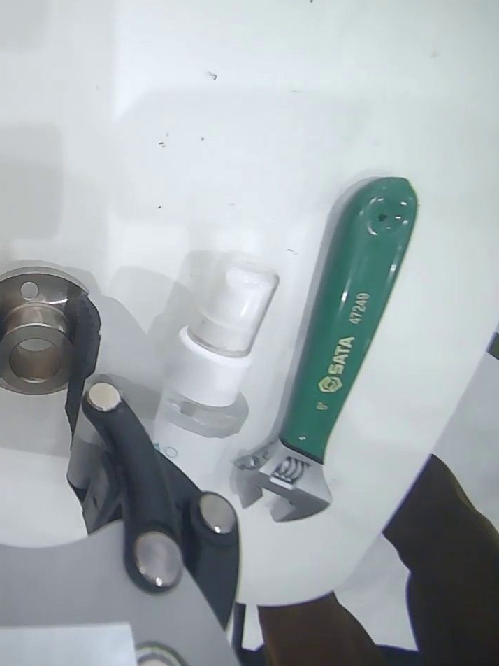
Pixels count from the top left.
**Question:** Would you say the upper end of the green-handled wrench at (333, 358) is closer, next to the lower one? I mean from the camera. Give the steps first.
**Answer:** Ends: upper (387, 177); lower (271, 521)
Axis, lower to upper (right, down, forward): x=0.17, y=-0.88, z=-0.44
Result: Yes.

